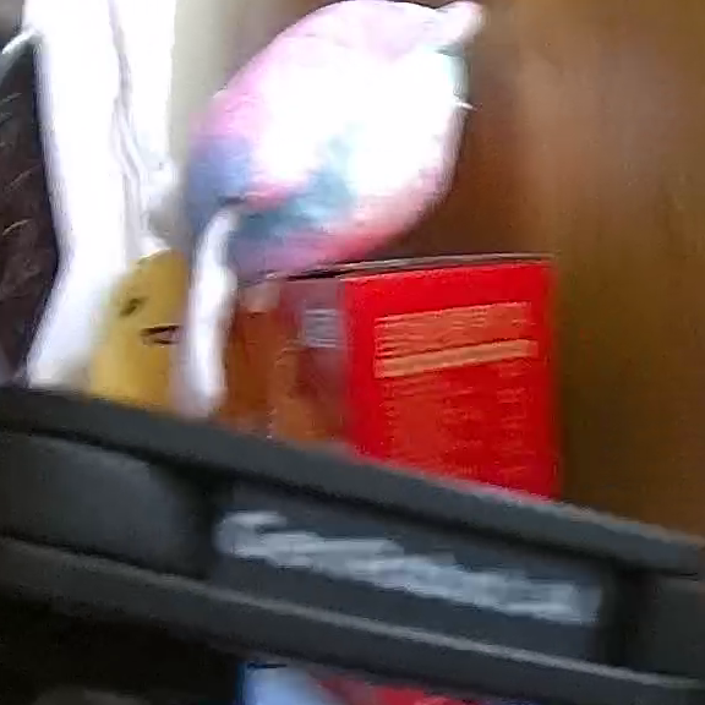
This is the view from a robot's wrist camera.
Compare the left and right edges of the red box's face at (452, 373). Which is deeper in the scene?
right
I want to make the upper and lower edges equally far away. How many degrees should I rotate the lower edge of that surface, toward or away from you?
turn it toward me by 5 degrees
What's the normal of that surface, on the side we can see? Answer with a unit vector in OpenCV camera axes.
(0.41, 0.05, -0.91)
